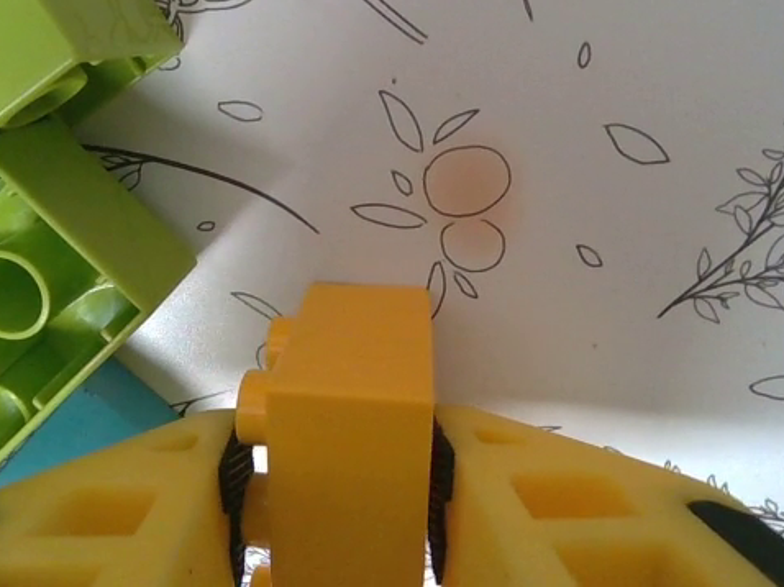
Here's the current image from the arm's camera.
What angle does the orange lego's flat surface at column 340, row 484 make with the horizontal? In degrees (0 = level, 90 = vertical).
4°
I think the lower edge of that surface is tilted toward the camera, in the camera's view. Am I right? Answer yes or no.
no
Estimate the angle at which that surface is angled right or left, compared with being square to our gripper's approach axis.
left by 5°
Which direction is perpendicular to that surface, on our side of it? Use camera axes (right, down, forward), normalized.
x=0.00, y=0.44, z=-0.90
